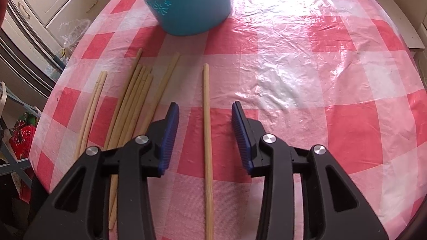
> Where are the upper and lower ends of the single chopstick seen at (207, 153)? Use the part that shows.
(205, 63) and (210, 239)
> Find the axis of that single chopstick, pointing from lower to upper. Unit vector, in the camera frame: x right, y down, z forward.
[-0.04, -0.94, 0.34]
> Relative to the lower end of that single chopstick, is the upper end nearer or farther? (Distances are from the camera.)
Farther
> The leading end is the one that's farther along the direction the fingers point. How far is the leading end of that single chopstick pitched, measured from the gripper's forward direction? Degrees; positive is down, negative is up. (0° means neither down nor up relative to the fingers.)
-37
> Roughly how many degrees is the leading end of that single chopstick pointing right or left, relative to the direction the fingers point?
2° left
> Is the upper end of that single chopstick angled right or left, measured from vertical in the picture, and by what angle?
2° left
